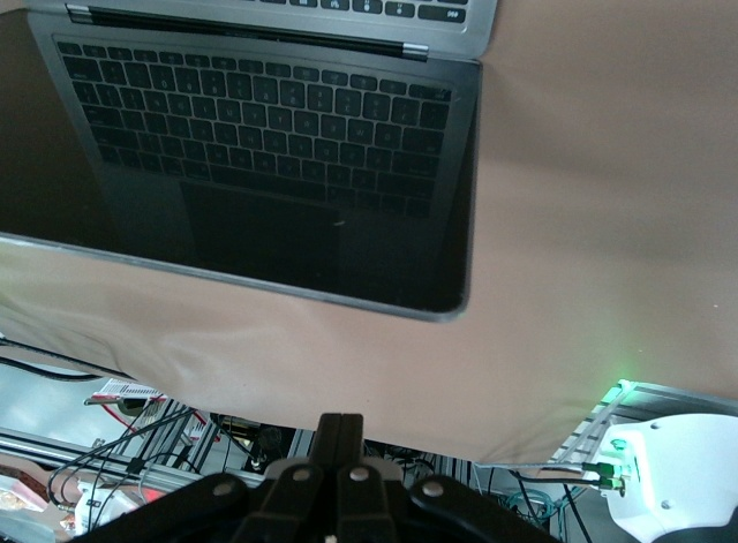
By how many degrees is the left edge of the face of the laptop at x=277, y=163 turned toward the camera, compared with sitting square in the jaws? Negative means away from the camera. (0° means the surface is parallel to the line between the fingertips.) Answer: 3
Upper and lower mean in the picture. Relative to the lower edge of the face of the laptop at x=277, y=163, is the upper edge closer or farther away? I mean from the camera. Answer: farther away
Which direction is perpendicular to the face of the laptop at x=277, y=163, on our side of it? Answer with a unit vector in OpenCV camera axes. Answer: [0.05, -0.72, -0.69]
